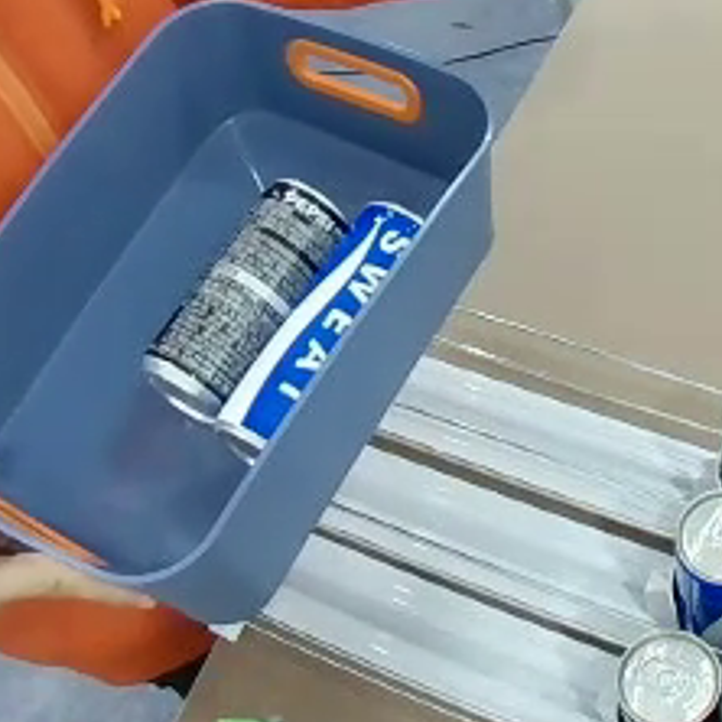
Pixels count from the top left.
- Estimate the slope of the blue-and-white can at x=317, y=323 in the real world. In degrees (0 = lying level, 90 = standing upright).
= 3°
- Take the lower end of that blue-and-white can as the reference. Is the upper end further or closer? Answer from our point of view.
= Further
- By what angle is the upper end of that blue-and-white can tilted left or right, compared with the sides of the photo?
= Right by 36°
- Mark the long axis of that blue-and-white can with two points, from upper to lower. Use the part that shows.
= x=404, y=207 and x=232, y=441
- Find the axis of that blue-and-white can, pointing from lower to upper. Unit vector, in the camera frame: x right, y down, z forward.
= [0.56, -0.78, 0.26]
